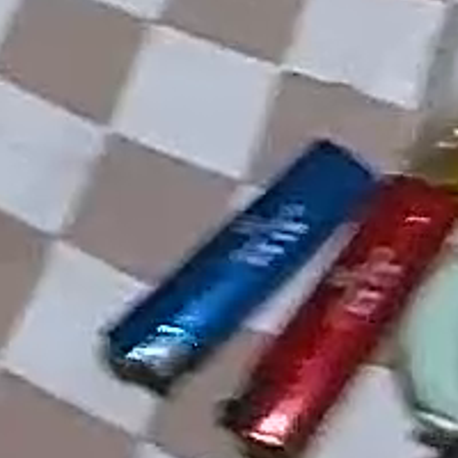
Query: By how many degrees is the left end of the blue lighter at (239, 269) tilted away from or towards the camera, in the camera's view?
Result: 19 deg towards.
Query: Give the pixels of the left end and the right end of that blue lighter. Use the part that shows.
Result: (120, 379) and (356, 157)
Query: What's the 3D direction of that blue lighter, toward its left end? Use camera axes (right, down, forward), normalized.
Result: [-0.69, 0.64, -0.34]
